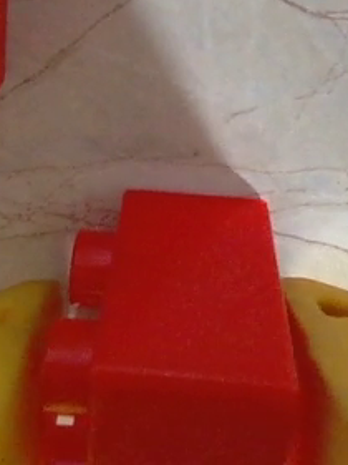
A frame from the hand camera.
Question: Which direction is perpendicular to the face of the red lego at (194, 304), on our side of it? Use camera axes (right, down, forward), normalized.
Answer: (0.06, -0.76, -0.64)

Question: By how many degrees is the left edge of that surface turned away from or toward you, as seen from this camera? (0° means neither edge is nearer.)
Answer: 6° toward.

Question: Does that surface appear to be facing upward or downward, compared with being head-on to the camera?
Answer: Up.

